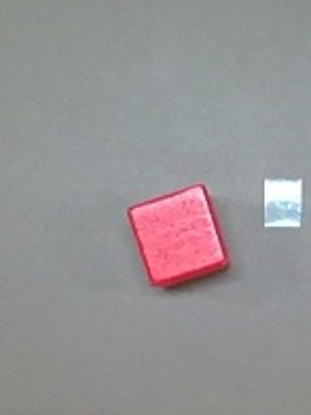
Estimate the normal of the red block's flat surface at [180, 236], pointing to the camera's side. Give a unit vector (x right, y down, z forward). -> x=-0.18, y=-0.03, z=-0.98
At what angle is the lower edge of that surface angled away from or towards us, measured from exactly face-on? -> 0°
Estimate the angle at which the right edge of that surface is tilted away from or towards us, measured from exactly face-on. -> Towards us by 9°
